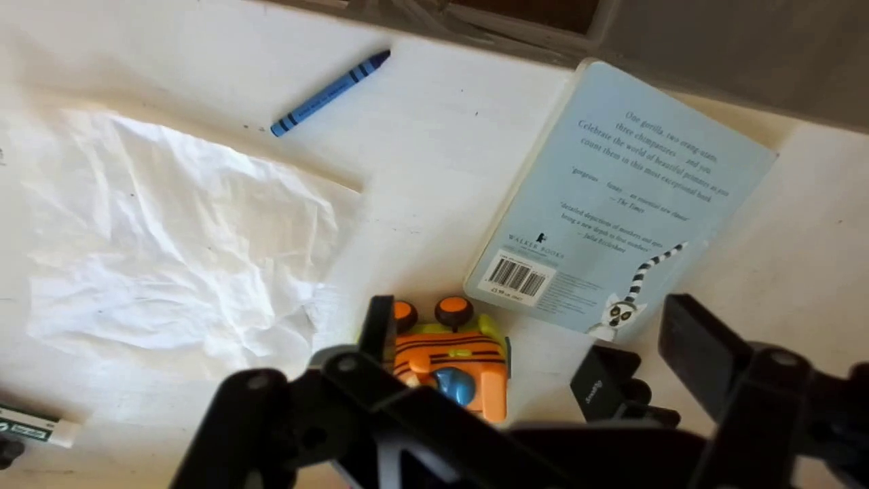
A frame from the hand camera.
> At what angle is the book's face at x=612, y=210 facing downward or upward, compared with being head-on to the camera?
downward by 30 deg
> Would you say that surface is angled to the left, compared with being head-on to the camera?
no
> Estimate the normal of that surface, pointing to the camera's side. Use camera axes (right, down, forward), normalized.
(0.11, 0.52, -0.85)
